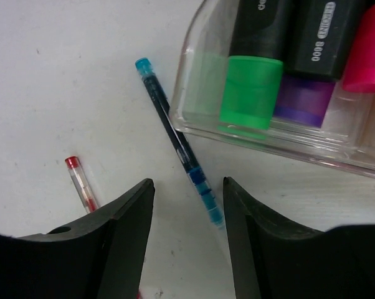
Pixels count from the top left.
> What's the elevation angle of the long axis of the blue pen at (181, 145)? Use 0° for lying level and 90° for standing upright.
1°
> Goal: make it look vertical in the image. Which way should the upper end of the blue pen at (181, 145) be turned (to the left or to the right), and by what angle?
turn it 27° right
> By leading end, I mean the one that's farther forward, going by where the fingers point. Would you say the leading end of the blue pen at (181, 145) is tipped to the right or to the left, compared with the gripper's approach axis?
left
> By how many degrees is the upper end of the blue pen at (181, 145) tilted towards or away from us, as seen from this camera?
5° away
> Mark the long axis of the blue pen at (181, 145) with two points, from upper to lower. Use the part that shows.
(137, 60) and (223, 228)
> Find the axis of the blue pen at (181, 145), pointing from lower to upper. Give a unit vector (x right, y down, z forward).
[-0.45, -0.89, 0.05]
